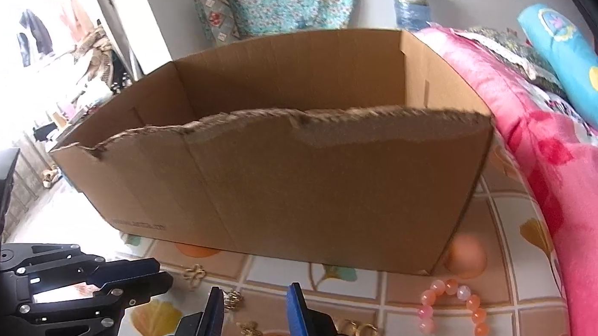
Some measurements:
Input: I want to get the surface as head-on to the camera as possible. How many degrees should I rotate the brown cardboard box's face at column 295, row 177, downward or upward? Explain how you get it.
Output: Normal (right, down, forward): [-0.20, 0.63, -0.75]
Result: turn it up by 43°
